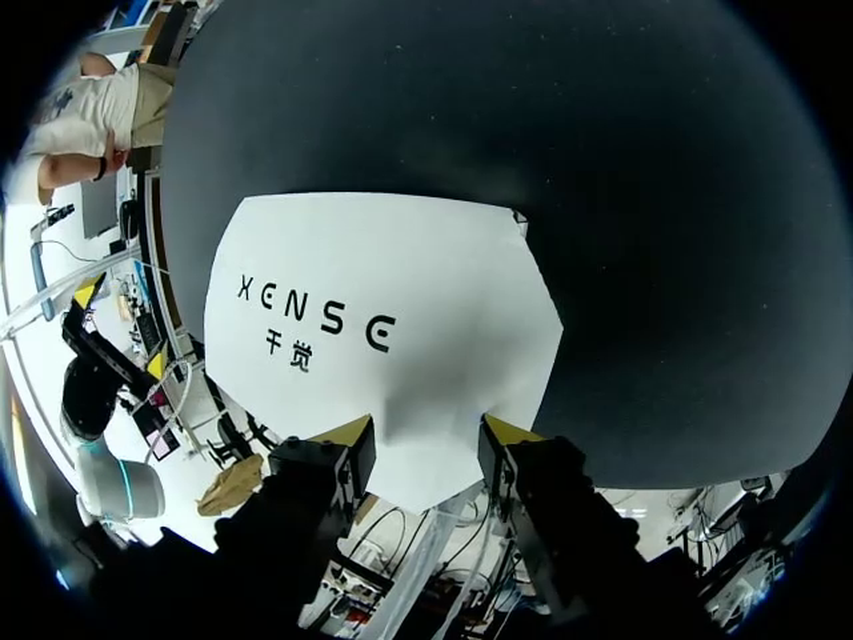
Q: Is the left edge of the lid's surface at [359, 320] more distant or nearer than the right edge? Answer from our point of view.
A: more distant
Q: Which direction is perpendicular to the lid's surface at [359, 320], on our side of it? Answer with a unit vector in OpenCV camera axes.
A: x=-0.35, y=-0.04, z=-0.94
